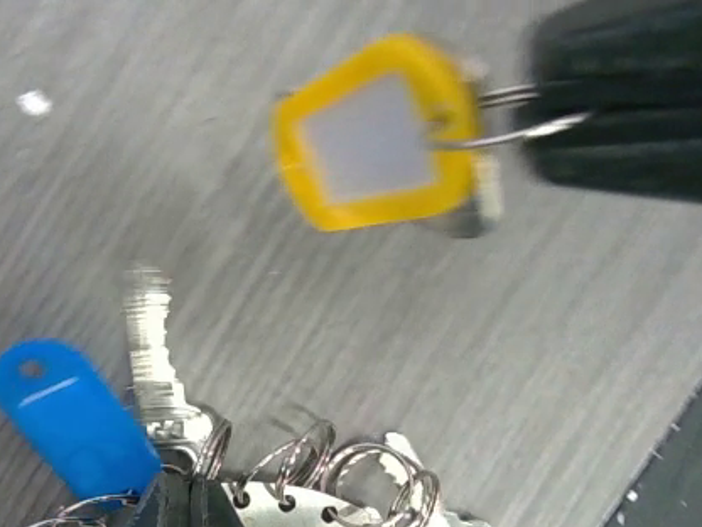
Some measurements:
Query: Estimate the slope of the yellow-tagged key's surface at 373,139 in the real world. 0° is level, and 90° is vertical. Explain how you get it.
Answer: Normal (right, down, forward): [-0.80, 0.36, -0.48]
Up: [0.43, -0.02, -0.90]
Result: 85 deg.
